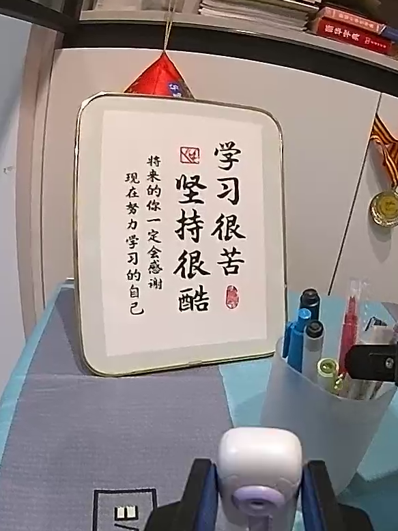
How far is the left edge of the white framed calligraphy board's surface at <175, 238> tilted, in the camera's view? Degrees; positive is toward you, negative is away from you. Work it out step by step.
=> Normal (right, down, forward): (0.35, -0.05, -0.93)
Result: 18
